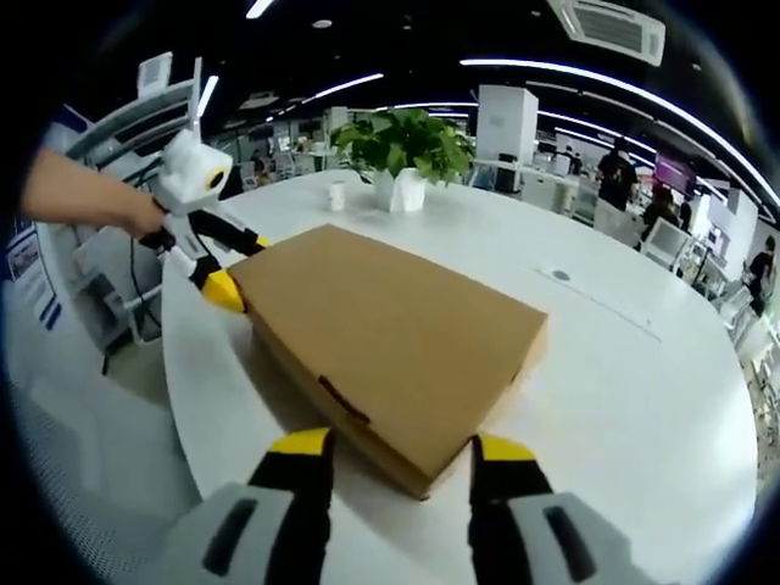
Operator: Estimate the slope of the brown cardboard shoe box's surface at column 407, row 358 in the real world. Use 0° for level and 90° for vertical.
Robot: 2 degrees
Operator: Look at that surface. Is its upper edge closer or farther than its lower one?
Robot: farther
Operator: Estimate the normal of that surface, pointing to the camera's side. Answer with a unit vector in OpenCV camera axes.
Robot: x=-0.06, y=-0.83, z=-0.55
